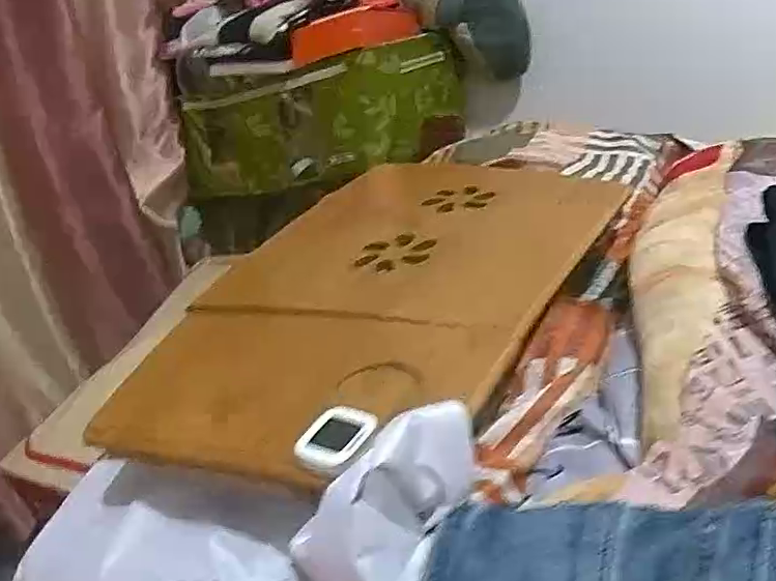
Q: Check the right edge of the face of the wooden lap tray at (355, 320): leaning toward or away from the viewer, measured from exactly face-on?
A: toward
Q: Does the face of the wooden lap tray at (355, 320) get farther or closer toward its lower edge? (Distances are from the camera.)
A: closer
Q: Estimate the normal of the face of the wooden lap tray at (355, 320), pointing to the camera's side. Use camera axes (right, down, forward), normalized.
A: [-0.15, -0.86, -0.49]
